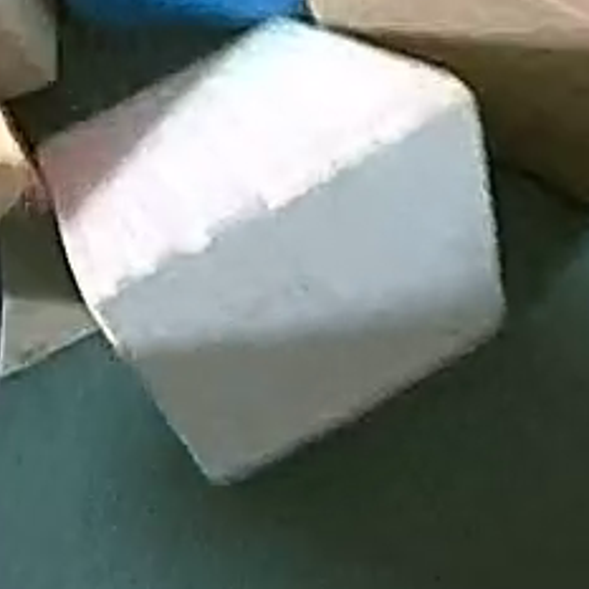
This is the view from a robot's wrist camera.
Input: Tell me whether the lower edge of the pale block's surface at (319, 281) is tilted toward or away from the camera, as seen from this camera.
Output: away
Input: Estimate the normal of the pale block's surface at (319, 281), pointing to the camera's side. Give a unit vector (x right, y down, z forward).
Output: (0.41, 0.71, -0.57)
